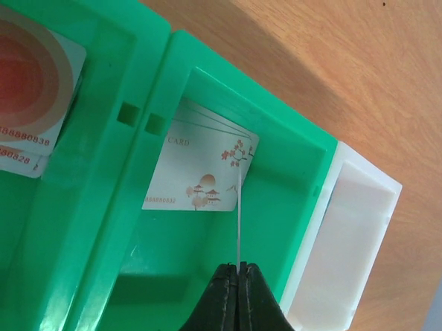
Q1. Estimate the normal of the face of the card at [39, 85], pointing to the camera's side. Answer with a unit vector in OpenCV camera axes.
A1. [0.57, 0.22, -0.79]

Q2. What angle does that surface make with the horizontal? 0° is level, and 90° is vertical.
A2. 1 degree.

